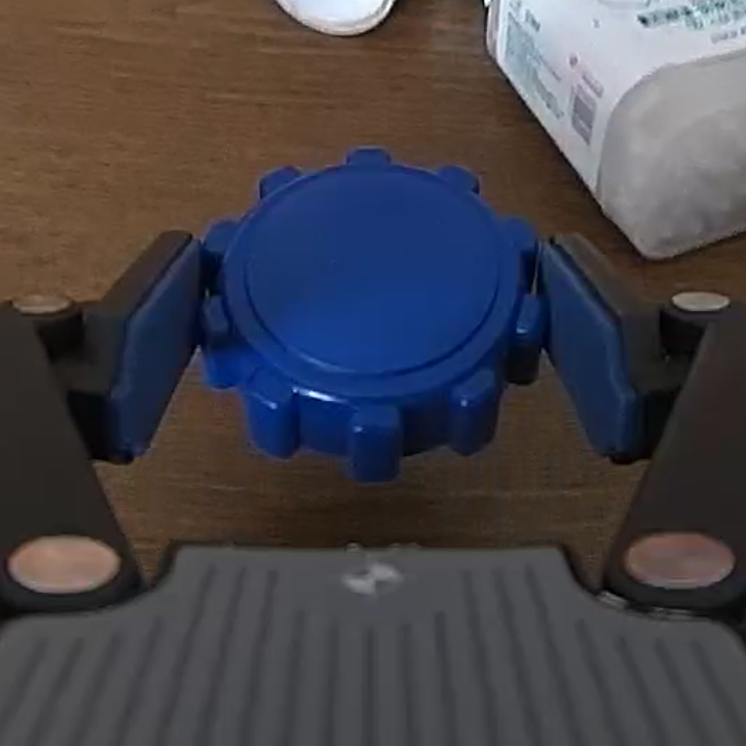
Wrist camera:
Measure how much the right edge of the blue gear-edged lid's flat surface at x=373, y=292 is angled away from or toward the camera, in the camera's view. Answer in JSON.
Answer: {"direction": "toward", "degrees": 1}
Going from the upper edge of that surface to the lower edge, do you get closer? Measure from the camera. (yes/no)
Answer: Yes
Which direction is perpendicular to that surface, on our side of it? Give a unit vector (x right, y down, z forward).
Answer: (-0.02, -0.53, -0.85)
